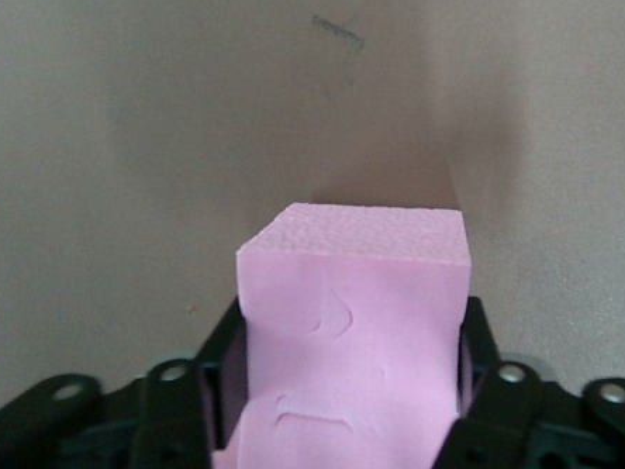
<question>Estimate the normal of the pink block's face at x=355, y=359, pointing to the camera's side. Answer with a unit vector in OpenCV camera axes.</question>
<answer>(-0.19, 0.29, -0.94)</answer>
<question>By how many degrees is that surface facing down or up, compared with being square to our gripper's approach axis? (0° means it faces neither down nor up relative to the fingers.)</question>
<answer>down by 2°</answer>
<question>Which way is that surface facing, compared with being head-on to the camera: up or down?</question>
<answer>down</answer>
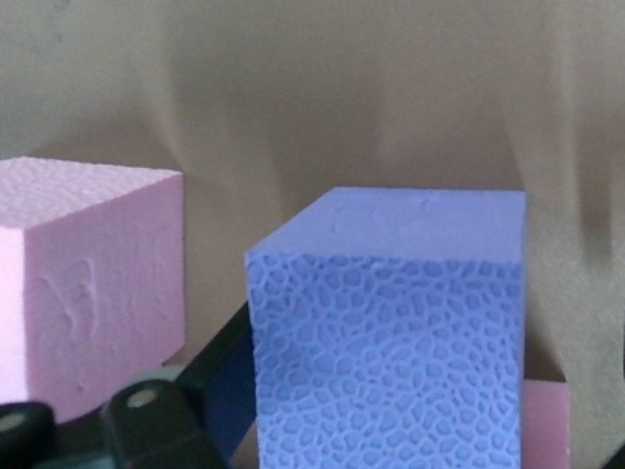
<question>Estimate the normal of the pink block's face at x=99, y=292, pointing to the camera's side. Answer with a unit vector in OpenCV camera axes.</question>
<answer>(0.91, 0.12, -0.39)</answer>
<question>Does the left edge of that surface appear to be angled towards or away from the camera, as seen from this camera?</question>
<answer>towards the camera</answer>
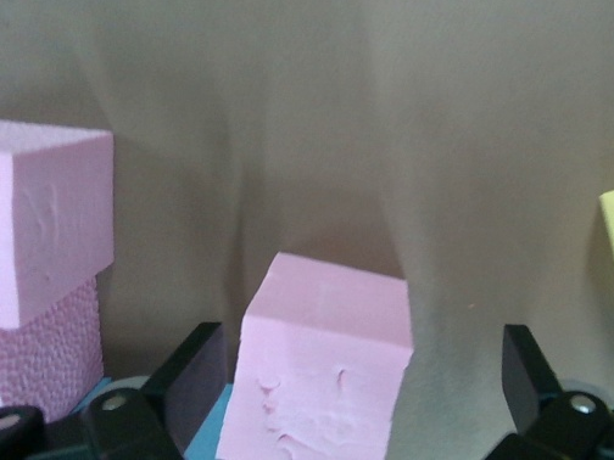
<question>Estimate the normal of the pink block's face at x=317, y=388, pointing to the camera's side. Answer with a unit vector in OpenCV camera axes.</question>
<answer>(-0.13, 0.28, -0.95)</answer>
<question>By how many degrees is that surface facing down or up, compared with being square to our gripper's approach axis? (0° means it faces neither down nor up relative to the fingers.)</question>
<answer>down by 5°</answer>
